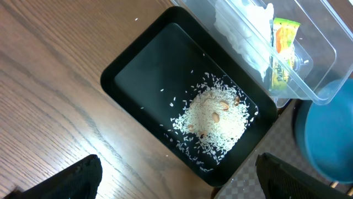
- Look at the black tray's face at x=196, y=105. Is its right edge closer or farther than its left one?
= farther
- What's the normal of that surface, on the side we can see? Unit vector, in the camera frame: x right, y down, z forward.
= [0.19, -0.04, -0.98]
